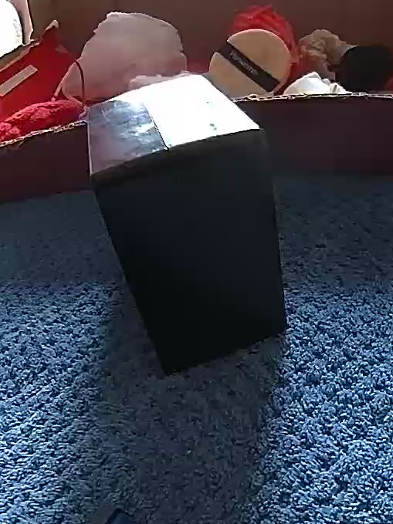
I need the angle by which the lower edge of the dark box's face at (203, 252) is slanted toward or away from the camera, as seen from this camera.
32 deg away

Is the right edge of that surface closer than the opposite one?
No

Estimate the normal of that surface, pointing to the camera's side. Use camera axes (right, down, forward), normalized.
(0.22, 0.53, -0.82)

